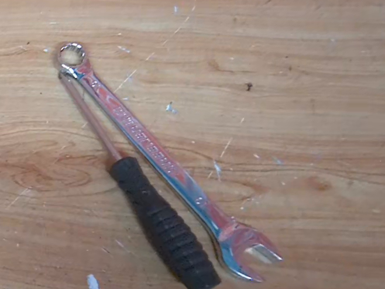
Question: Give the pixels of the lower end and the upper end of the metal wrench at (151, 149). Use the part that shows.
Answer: (268, 277) and (59, 49)

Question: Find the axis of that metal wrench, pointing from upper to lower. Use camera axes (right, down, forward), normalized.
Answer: [0.63, 0.76, -0.13]

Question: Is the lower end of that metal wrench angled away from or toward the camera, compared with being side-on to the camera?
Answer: toward

